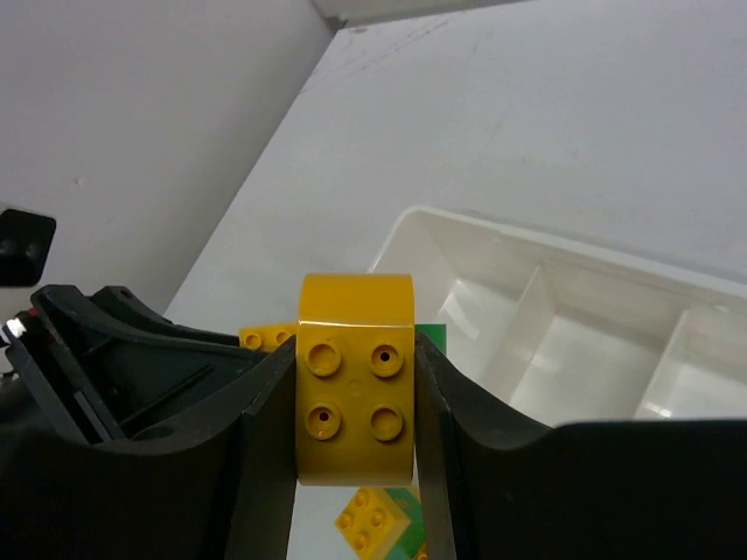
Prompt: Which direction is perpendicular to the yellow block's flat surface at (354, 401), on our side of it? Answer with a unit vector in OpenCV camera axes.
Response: (-0.02, -0.08, -1.00)

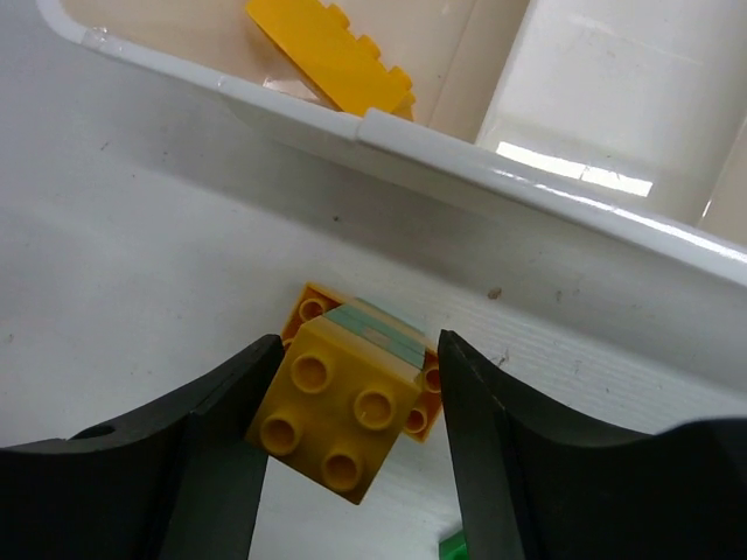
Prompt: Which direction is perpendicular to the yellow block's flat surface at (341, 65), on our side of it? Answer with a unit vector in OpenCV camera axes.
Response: (-0.10, 0.03, -0.99)

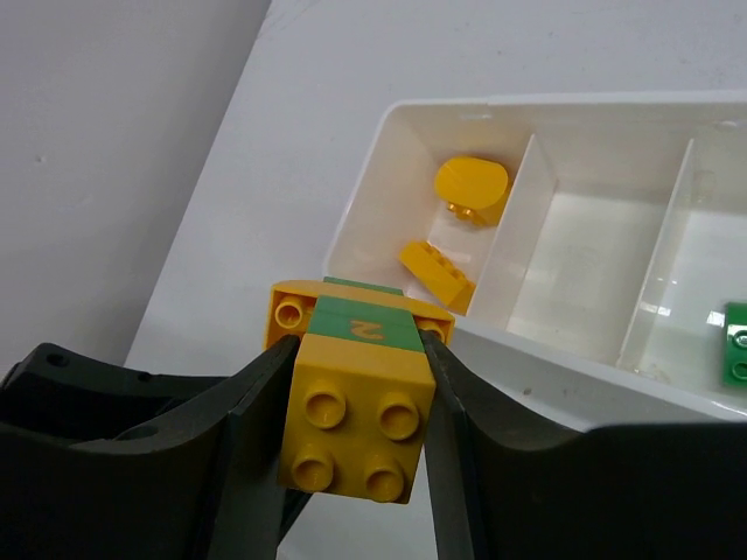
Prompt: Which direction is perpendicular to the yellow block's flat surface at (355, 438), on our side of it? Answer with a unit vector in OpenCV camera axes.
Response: (0.01, 0.17, -0.99)

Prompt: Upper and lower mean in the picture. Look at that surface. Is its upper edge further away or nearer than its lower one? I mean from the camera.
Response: Nearer.

